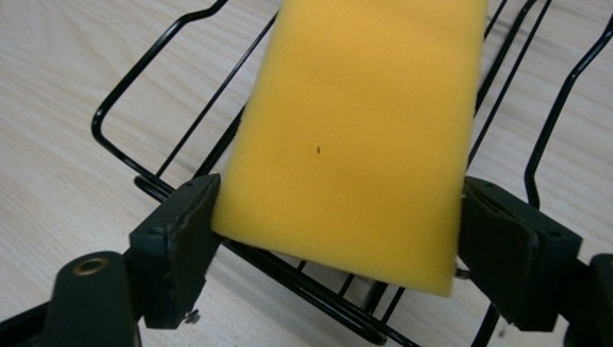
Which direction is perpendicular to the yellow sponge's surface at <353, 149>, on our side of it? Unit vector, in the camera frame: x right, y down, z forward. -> [0.00, -0.16, -0.99]
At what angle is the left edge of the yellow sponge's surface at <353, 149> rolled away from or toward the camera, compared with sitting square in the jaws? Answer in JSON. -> {"direction": "away", "degrees": 1}
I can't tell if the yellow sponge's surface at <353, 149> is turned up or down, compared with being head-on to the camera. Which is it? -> up
